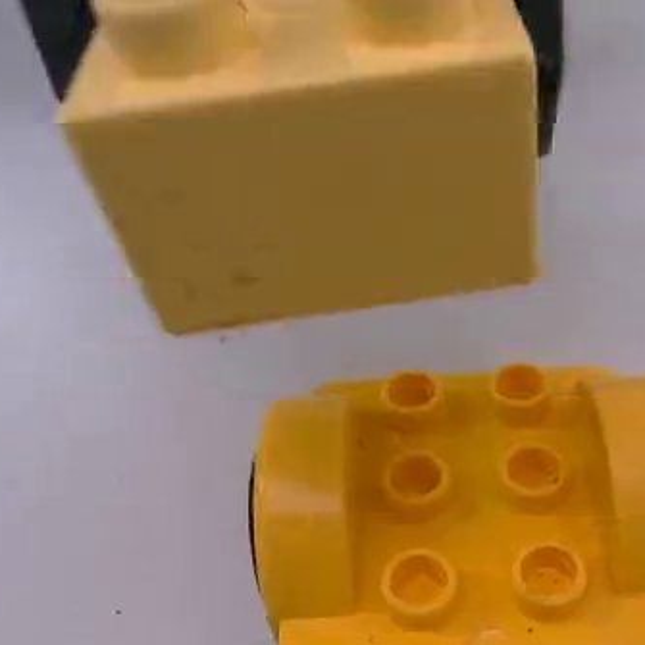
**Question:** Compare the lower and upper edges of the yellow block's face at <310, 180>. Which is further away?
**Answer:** the lower edge

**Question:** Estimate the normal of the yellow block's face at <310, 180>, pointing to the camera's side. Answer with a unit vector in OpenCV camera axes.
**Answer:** [0.00, 0.58, -0.82]

